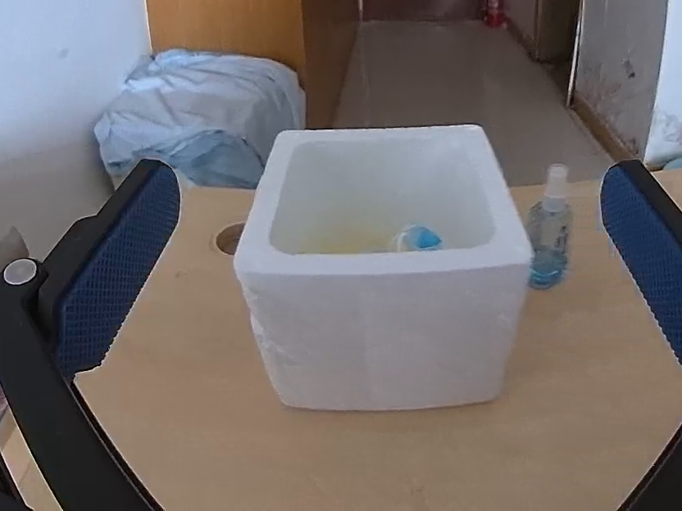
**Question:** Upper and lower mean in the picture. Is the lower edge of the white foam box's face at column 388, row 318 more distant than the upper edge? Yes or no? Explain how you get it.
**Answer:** Normal (right, down, forward): x=-0.08, y=0.67, z=-0.74
Result: yes

